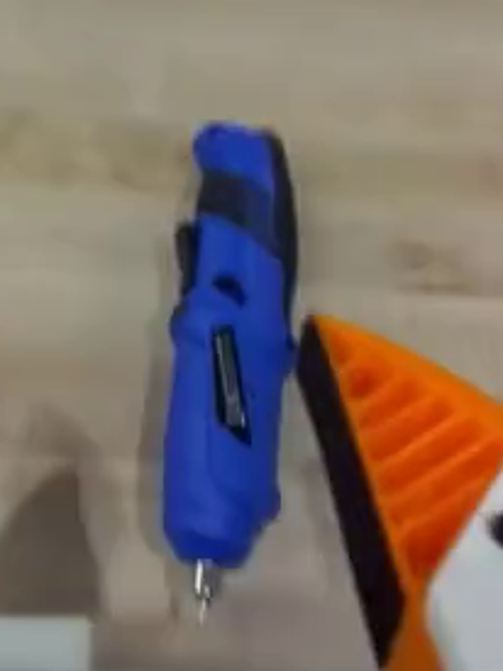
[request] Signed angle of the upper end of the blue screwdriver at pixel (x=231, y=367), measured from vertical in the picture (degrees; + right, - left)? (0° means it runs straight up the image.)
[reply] 5
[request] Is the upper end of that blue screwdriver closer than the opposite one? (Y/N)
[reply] N
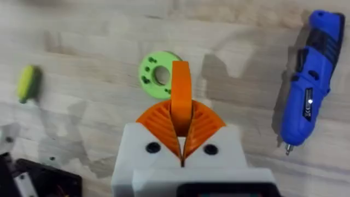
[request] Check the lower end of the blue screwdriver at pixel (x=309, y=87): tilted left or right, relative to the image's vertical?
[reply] Left.
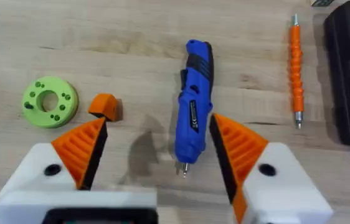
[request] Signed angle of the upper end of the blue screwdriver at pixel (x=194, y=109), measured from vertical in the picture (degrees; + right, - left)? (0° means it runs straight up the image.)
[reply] 7
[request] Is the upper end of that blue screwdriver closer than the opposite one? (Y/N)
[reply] N
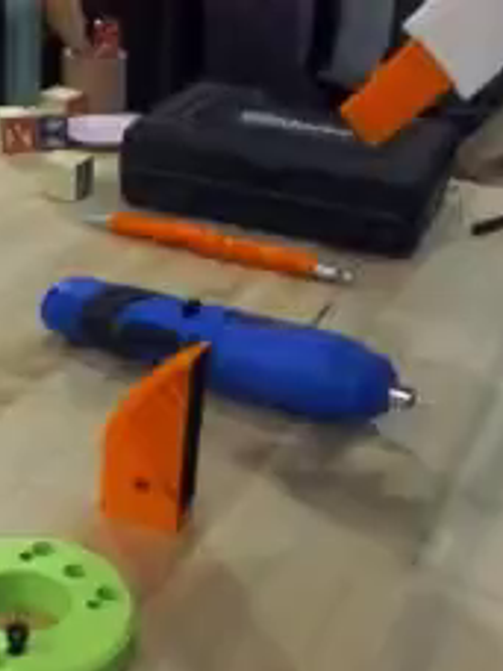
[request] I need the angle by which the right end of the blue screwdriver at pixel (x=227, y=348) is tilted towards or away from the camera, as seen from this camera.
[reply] 24 deg towards.
